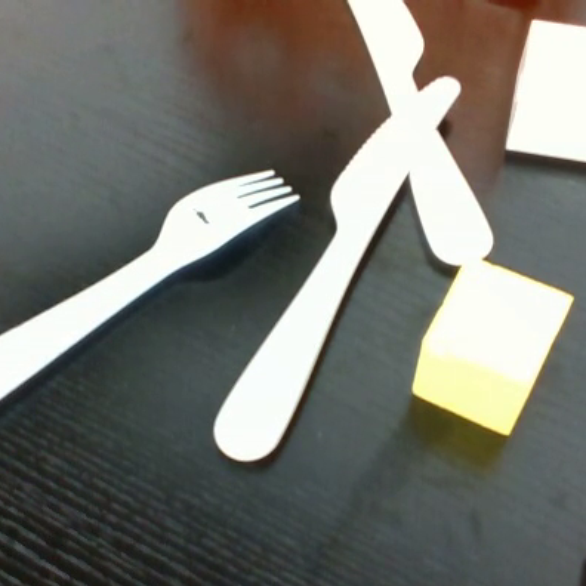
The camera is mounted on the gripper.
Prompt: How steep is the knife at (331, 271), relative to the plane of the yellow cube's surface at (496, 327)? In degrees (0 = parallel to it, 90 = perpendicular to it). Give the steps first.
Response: Ends: upper (430, 67); lower (239, 462)
Axis, lower to upper (right, down, forward): x=0.39, y=-0.78, z=0.49
Other normal: x=-0.04, y=-0.49, z=-0.87
Result: 4 degrees

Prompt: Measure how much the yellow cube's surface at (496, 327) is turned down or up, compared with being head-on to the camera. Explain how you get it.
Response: Normal (right, down, forward): x=-0.04, y=-0.49, z=-0.87
Result: Up by 27 degrees

